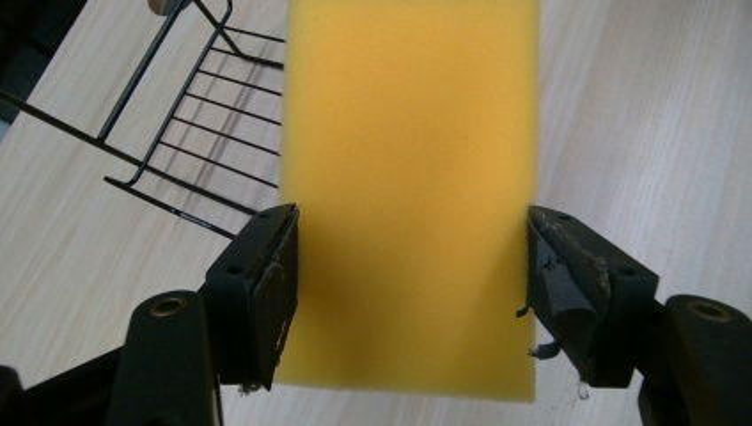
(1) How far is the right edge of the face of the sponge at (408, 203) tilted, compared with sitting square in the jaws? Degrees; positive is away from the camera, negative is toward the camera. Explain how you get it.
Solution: Normal (right, down, forward): [-0.08, -0.06, -0.99]
Line between the fingertips: [1.00, 0.00, 0.00]
Result: -4
